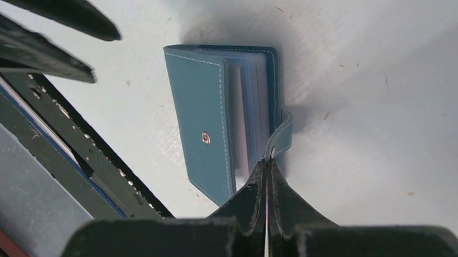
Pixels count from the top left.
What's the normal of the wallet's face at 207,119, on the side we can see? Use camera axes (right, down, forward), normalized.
[-0.79, 0.24, -0.57]

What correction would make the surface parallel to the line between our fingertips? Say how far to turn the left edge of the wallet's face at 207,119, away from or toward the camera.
turn it 44 deg toward the camera

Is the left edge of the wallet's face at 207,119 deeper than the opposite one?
yes

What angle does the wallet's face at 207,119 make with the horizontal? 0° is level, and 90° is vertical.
23 deg

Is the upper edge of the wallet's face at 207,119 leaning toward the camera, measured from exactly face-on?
yes

